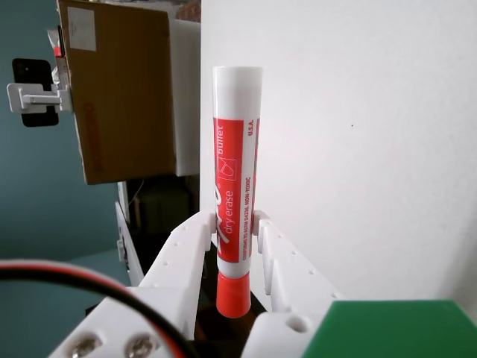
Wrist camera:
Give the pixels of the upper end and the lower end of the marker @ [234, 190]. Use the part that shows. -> [236, 66] and [232, 318]
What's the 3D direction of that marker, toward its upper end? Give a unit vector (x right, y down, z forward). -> (0.02, -0.91, -0.42)
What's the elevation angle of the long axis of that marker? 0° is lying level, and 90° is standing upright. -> 4°.
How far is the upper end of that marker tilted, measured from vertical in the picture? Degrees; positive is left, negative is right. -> -1
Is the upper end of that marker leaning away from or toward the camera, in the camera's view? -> Toward.
